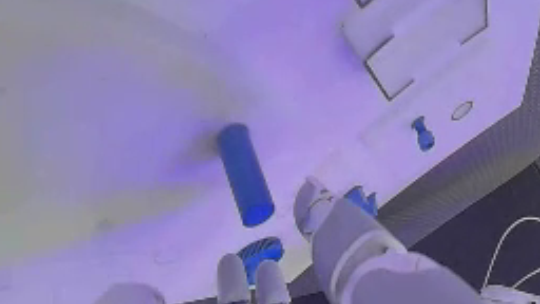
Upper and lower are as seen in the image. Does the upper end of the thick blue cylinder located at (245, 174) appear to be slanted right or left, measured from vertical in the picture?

left

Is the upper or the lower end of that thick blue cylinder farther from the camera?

upper

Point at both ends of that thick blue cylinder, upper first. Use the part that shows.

(227, 126) and (263, 222)

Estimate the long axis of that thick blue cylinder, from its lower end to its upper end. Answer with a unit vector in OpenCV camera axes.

[-0.38, -0.73, 0.57]

